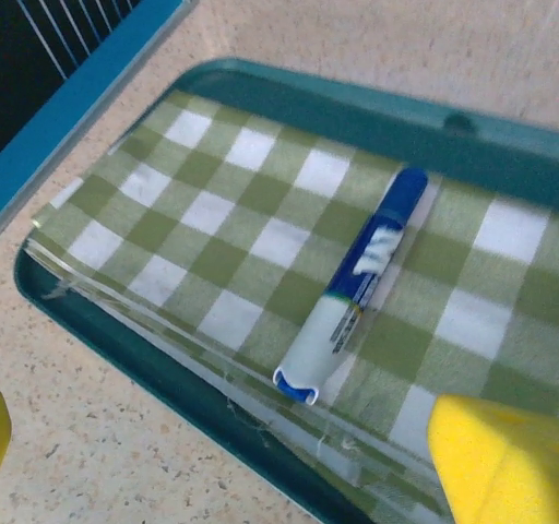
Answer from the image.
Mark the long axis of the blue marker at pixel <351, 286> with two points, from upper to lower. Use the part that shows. <417, 168> and <289, 396>
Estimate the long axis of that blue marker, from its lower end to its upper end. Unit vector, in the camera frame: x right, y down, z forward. [0.49, -0.75, 0.43]
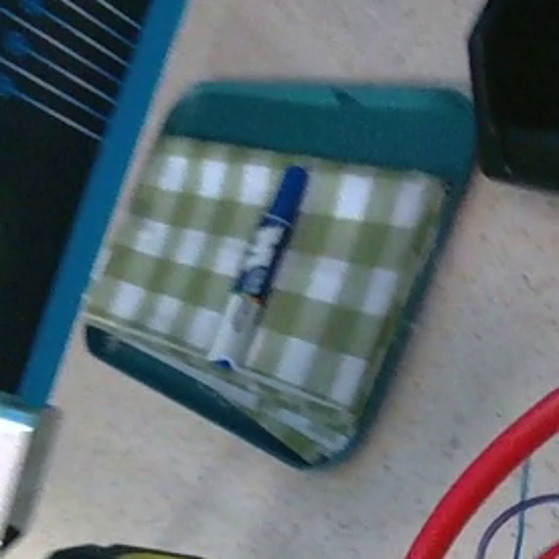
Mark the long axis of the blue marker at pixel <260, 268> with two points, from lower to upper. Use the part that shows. <221, 367> and <299, 166>
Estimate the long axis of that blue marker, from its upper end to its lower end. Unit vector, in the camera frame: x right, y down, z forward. [-0.36, 0.92, -0.15]
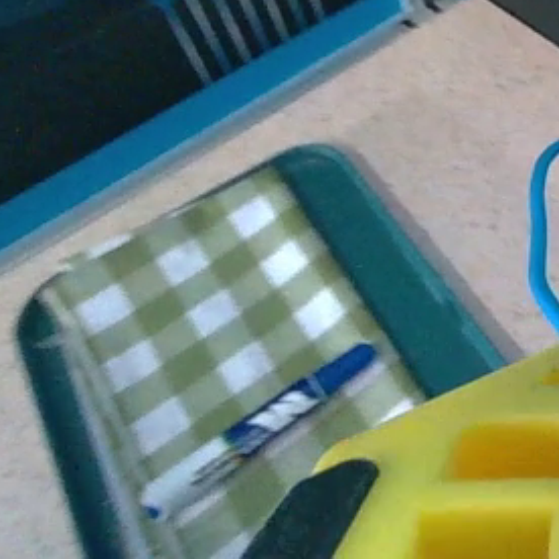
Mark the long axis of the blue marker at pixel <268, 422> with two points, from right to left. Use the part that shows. <372, 345> and <147, 513>
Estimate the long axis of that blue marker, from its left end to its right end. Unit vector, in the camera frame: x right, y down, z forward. [0.83, -0.55, 0.05]
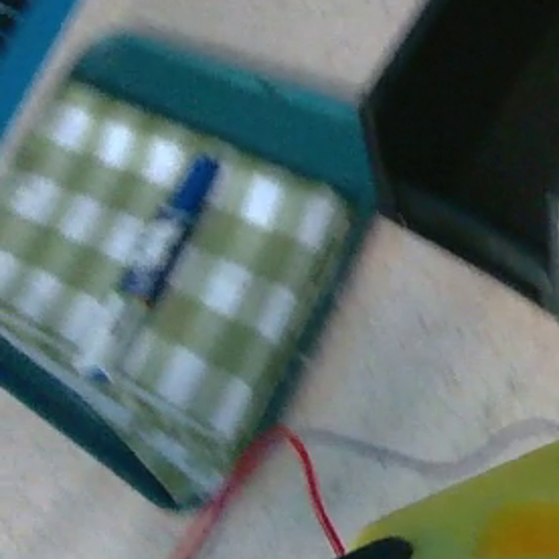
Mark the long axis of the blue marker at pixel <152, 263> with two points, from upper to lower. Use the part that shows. <207, 156> and <91, 379>
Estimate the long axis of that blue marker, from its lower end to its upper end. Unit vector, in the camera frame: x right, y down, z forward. [0.38, -0.92, -0.02]
